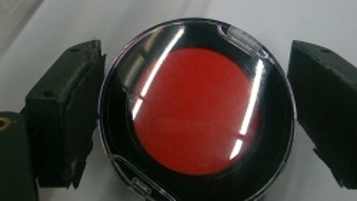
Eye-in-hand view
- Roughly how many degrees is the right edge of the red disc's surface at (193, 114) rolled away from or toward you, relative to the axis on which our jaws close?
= 0°
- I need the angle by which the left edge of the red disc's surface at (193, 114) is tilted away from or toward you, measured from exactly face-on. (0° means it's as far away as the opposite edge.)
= 5° toward
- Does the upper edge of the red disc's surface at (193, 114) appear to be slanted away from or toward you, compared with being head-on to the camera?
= away
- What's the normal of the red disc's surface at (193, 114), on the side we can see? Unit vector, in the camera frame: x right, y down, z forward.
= [0.03, -0.22, -0.97]
